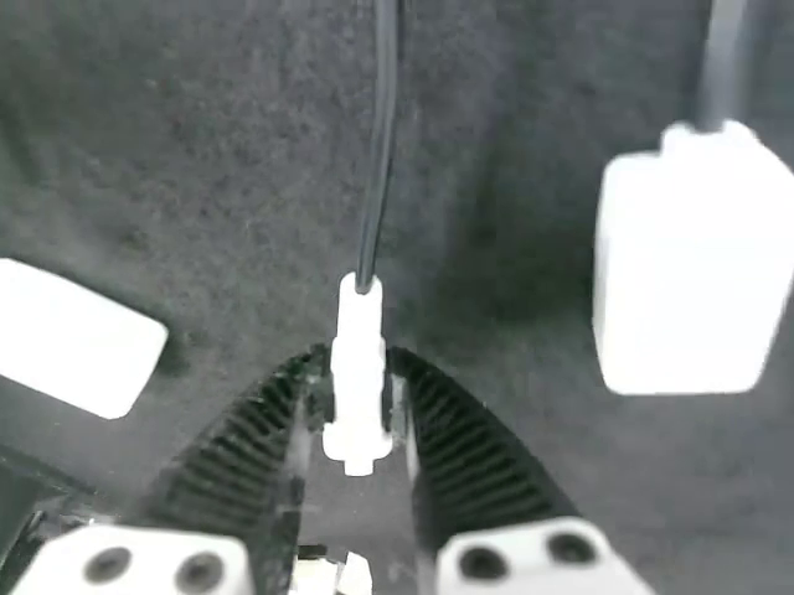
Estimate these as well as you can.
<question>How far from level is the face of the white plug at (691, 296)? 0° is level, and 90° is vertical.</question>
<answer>3 degrees</answer>
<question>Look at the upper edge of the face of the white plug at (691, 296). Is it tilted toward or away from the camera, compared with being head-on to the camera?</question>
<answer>toward</answer>
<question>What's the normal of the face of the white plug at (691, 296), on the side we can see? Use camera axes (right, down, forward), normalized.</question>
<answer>[-0.19, 0.69, -0.70]</answer>
